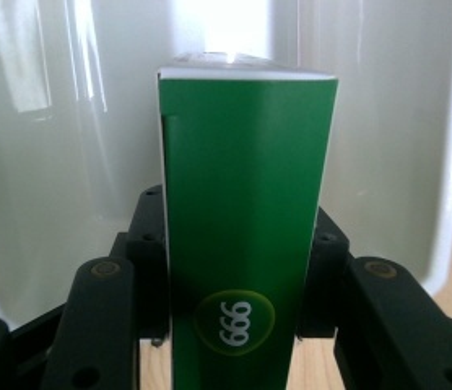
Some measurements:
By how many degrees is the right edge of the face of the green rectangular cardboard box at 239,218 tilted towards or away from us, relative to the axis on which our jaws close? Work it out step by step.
Normal (right, down, forward): x=0.08, y=0.35, z=-0.93
Line between the fingertips: x=1.00, y=0.01, z=0.10
Result: Towards by 1 degree

